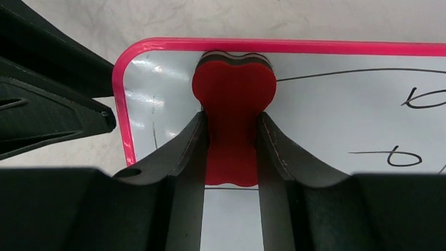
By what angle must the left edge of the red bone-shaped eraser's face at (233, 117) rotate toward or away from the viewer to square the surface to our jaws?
Turn it away from the viewer by 2 degrees

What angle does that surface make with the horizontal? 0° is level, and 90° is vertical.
34 degrees

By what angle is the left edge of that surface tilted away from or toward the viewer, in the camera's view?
Toward by 2 degrees

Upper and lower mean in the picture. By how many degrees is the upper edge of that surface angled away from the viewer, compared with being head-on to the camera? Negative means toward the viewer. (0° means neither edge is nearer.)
-30

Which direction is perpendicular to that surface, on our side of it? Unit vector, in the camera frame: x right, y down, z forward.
(-0.01, 0.52, -0.85)

